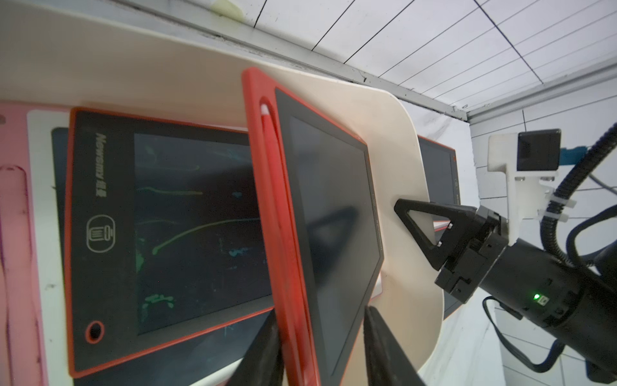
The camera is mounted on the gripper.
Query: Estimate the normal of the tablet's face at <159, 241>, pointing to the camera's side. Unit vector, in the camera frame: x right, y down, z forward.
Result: [0.60, -0.11, -0.80]
